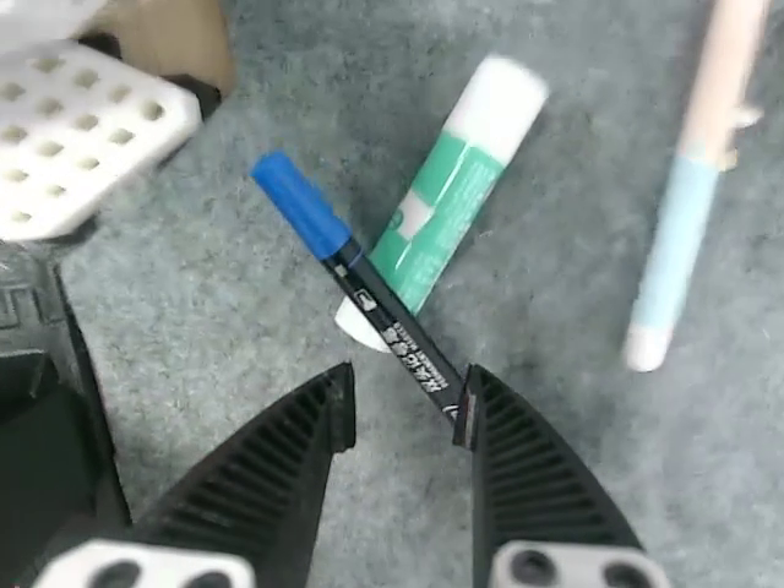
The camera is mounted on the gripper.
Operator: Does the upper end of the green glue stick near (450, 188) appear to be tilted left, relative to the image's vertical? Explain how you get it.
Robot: Ends: upper (520, 65); lower (387, 299)
Result: no
